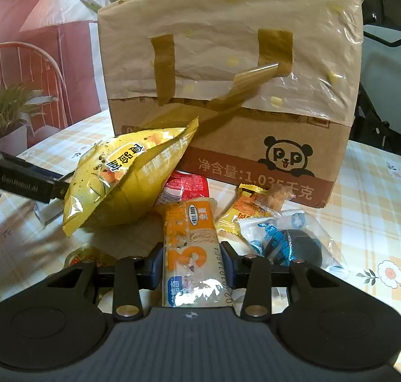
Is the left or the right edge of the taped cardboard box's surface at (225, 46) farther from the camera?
Left.
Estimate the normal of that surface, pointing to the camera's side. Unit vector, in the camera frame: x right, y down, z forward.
[-0.48, 0.54, -0.69]
